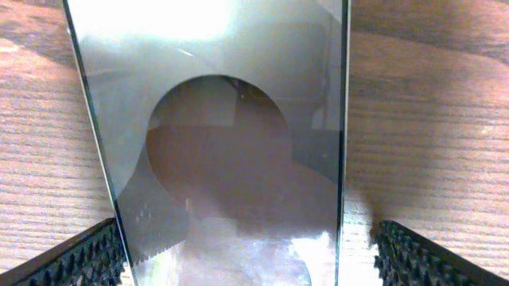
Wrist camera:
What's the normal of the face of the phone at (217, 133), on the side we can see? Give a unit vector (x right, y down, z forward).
x=-0.02, y=0.30, z=-0.95
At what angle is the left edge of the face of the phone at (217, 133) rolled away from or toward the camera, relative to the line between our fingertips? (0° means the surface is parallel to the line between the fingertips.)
0 degrees.
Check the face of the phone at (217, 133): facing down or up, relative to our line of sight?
Down.
